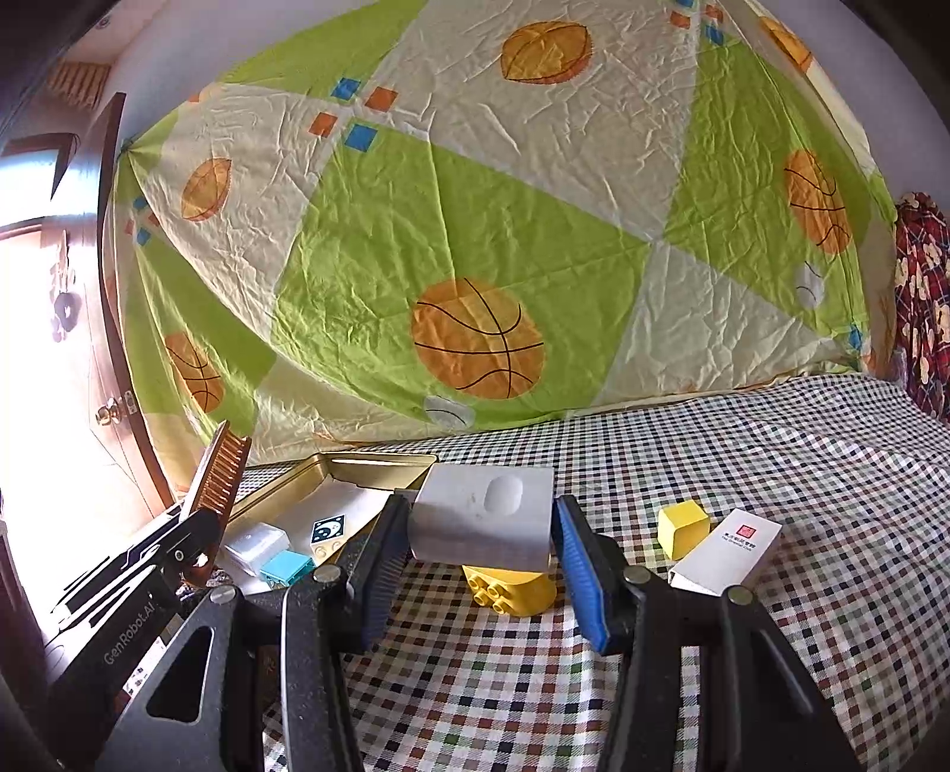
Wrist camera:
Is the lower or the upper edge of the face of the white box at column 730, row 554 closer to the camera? Lower.
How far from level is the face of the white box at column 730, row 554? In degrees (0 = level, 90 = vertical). 1°.
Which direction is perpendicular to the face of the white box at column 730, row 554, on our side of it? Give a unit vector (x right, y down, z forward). [-0.22, -0.95, -0.23]
